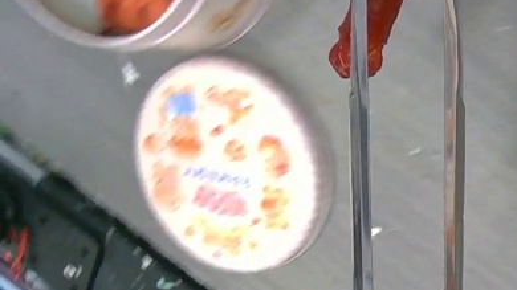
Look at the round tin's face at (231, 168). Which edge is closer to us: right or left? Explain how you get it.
Normal (right, down, forward): x=-0.54, y=0.13, z=-0.83
Result: right
